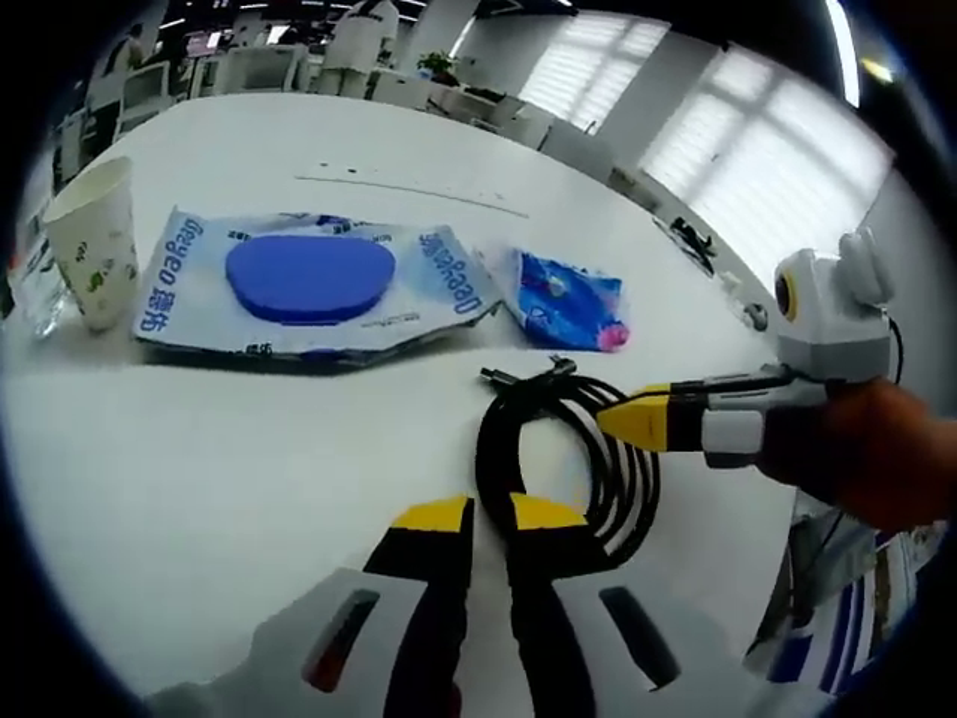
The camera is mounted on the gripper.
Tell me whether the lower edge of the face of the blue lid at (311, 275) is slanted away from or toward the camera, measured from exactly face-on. Toward the camera
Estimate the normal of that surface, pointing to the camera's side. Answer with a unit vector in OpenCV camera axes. [0.40, -0.59, -0.70]
